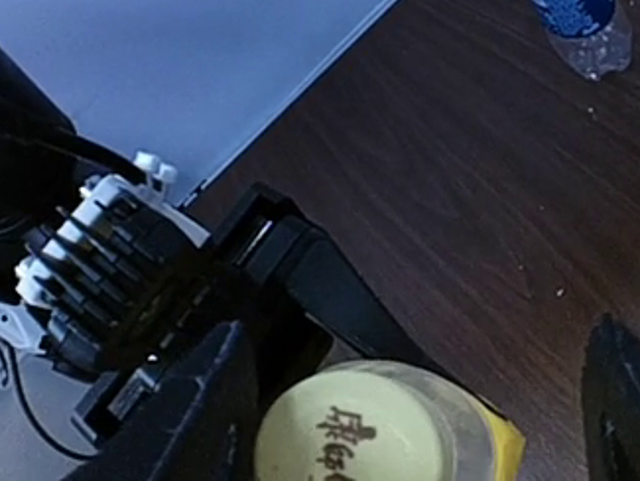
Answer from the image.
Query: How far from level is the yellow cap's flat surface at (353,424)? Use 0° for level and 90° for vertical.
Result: 21 degrees
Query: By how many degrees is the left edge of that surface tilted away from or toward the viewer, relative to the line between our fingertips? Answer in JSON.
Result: {"direction": "away", "degrees": 5}
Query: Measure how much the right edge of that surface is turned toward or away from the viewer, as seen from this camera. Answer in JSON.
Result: {"direction": "toward", "degrees": 11}
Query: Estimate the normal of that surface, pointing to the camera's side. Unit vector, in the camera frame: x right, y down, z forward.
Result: [-0.23, -0.34, -0.91]
